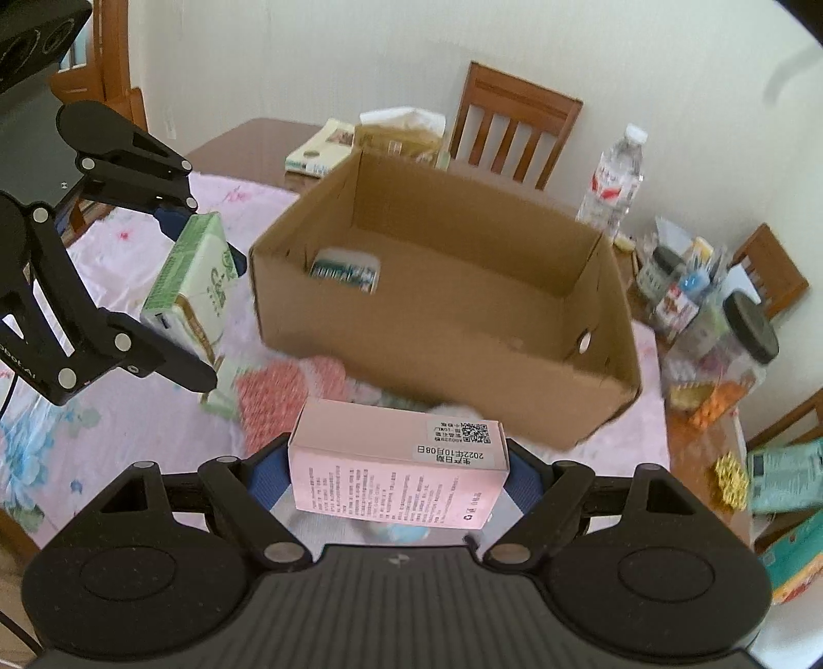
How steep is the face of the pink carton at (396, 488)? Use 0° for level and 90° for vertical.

62°

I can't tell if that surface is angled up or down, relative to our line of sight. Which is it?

down

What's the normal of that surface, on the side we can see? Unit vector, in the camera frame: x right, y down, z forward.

(0.02, 0.36, -0.93)

